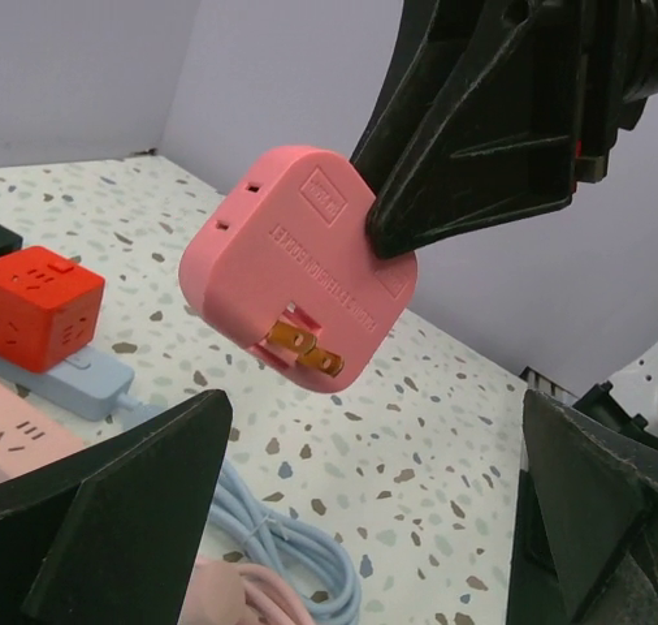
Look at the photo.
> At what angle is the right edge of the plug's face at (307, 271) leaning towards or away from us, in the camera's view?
35 degrees away
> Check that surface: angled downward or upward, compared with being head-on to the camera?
down
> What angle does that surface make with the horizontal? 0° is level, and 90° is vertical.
66 degrees
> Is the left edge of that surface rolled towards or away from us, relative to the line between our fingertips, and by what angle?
44 degrees towards
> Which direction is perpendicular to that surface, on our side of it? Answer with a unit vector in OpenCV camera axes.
(0.60, 0.24, -0.77)
